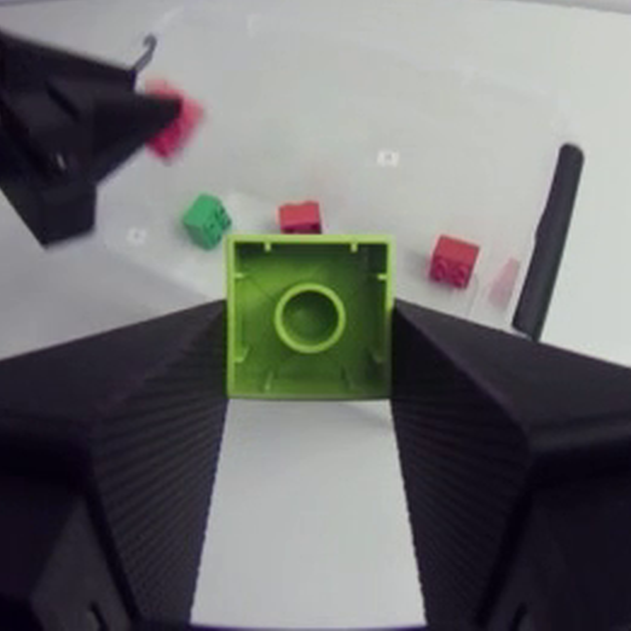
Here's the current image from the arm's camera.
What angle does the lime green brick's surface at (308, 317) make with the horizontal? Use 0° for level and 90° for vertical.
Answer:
31 degrees
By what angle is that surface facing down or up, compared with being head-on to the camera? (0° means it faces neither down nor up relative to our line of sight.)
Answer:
8 degrees down
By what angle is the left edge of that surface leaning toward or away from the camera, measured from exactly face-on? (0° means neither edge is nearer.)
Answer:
0 degrees
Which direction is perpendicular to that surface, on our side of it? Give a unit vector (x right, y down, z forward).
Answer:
[0.01, 0.13, -0.99]
